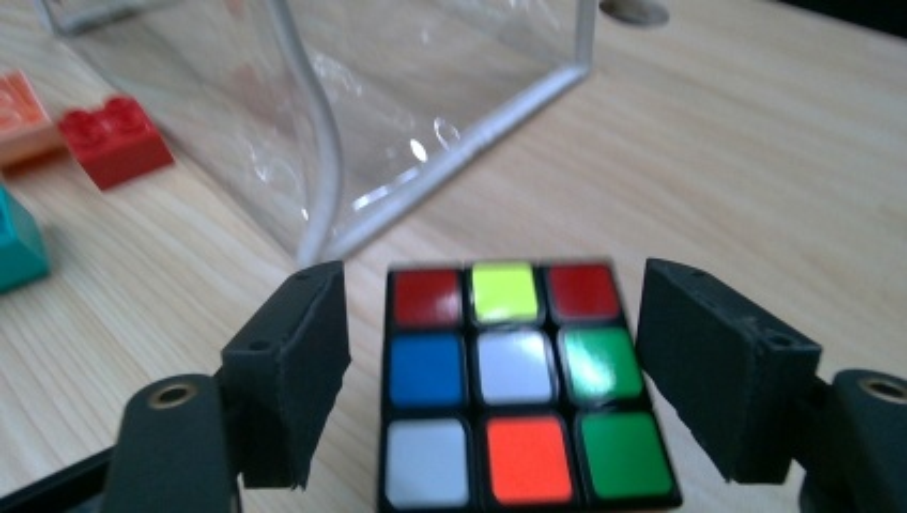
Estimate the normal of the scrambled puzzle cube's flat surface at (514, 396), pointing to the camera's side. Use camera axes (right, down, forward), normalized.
(0.01, -0.63, -0.78)
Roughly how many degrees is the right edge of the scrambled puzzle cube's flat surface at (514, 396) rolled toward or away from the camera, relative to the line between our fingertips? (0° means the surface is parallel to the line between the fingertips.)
0°.
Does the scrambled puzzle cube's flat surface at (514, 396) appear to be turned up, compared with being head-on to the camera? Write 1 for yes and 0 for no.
1
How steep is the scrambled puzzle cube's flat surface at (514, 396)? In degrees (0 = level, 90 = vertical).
3°.
